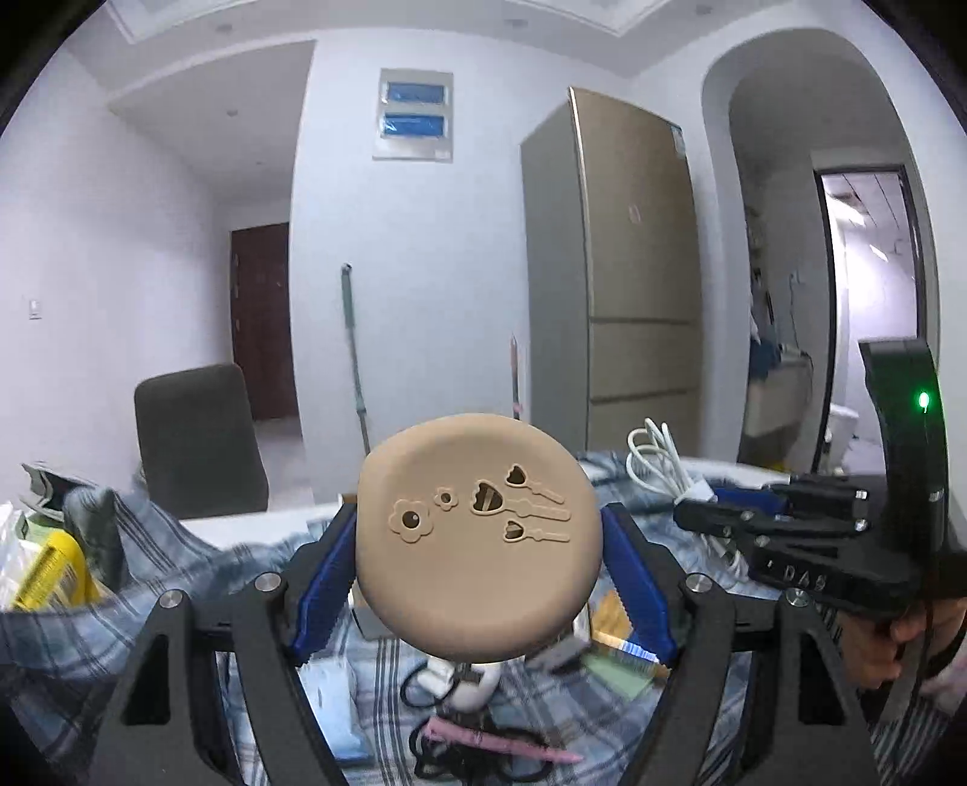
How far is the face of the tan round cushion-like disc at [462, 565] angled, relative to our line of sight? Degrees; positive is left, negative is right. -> -2
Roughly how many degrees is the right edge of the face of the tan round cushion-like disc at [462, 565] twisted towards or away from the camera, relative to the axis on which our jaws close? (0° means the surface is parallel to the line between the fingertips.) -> away from the camera by 4 deg
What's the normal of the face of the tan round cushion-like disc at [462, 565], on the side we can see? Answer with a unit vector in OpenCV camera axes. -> (0.08, -0.56, -0.83)
